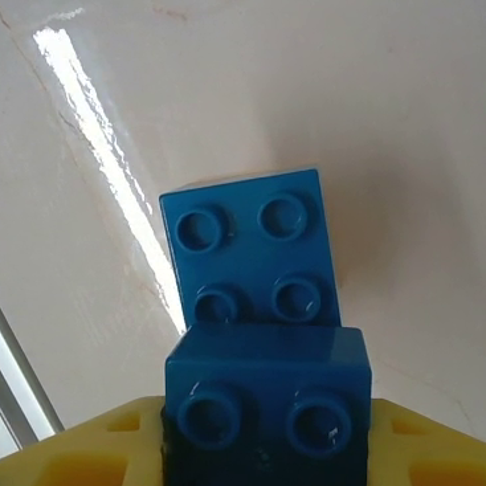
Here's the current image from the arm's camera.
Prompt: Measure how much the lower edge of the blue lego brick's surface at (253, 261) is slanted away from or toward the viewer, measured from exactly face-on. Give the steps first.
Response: Normal (right, down, forward): [-0.21, 0.05, -0.98]
Result: 5 degrees away from the viewer

